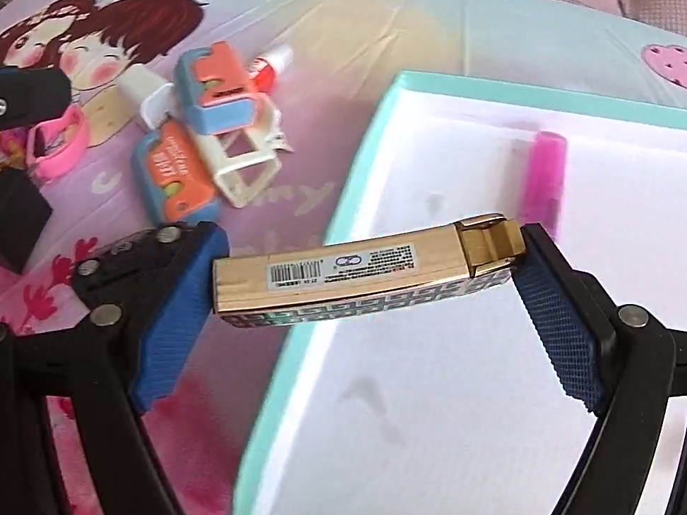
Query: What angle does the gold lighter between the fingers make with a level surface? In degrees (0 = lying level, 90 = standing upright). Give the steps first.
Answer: Ends: right (524, 242); left (213, 299)
Axis, left to right (right, down, forward): [0.98, -0.17, -0.01]
Up: [-0.11, -0.46, -0.88]
Result: 1°
